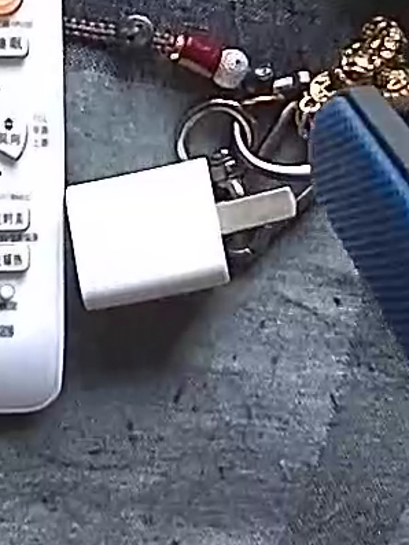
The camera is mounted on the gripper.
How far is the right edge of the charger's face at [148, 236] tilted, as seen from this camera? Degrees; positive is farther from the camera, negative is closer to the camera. -4
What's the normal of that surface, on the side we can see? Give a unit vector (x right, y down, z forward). x=0.00, y=0.03, z=-1.00
